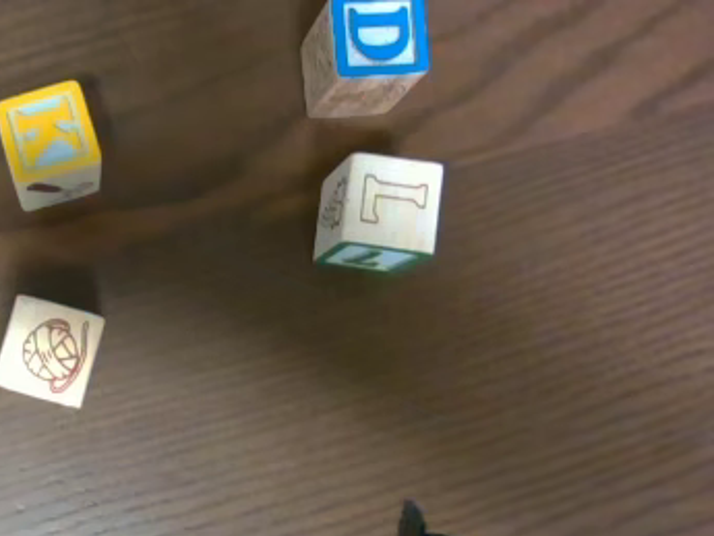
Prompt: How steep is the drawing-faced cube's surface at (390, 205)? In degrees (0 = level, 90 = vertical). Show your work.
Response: Normal (right, down, forward): [0.36, -0.22, -0.91]
Up: [0.38, -0.23, -0.90]
Result: 1 deg

